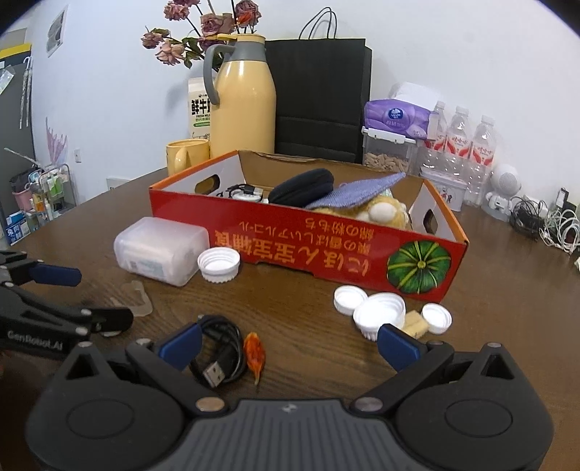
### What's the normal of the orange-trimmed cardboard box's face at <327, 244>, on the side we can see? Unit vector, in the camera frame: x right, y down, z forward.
[-0.29, 0.47, -0.83]

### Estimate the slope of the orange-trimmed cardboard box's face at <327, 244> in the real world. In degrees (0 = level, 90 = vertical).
88 degrees.

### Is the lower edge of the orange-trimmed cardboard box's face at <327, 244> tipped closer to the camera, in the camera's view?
No.

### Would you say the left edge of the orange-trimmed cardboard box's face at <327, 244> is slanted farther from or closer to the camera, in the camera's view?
Farther.

